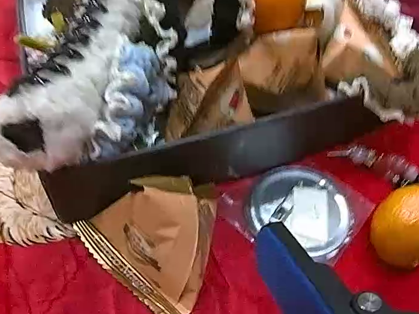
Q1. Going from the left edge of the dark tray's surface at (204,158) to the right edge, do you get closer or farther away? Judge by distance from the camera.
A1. farther away

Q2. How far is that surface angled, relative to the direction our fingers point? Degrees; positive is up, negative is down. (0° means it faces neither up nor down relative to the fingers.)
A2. -29

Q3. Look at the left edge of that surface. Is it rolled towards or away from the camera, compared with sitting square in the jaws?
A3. towards

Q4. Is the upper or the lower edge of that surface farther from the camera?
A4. lower

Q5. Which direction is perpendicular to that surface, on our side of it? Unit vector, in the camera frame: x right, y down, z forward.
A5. [0.41, 0.76, -0.51]

